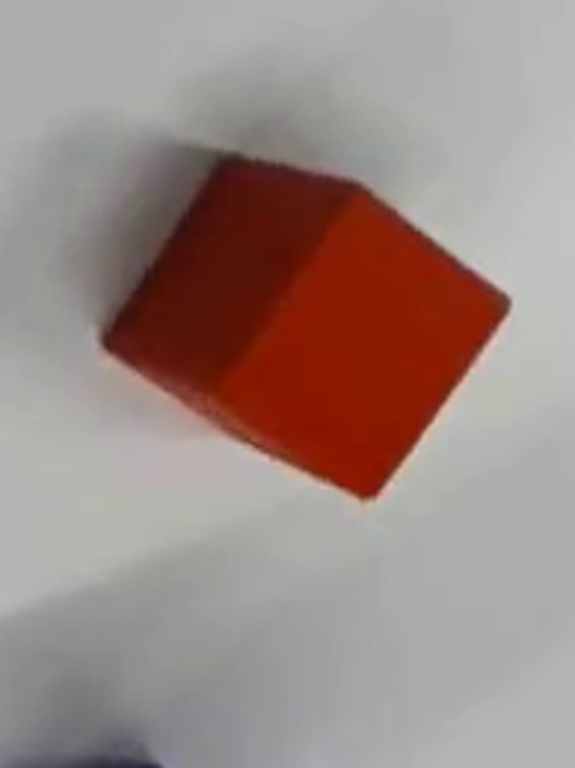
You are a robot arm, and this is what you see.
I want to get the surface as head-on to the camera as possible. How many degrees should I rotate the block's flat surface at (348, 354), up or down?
turn it 20° up
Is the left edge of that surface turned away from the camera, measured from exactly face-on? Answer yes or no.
no
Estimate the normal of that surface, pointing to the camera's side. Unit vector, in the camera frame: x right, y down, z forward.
x=0.46, y=0.31, z=-0.83
